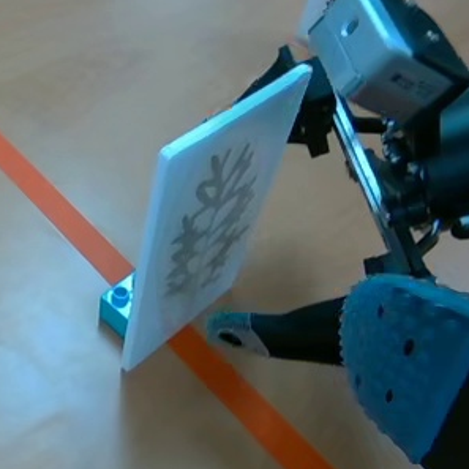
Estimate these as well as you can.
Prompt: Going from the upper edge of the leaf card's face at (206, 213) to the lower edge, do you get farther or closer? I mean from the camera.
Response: Farther.

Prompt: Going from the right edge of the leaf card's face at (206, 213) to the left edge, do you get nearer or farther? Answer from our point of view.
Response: Nearer.

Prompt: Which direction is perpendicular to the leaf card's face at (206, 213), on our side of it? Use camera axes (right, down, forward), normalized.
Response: [0.73, 0.59, -0.34]

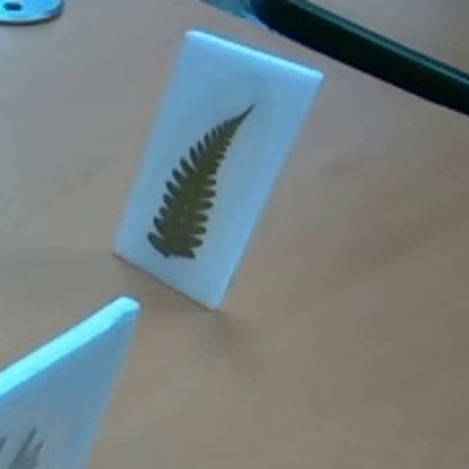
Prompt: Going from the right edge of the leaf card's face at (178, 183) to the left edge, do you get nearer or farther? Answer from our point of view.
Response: Farther.

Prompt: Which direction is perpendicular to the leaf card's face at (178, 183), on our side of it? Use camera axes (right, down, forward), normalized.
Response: [-0.39, 0.07, -0.92]

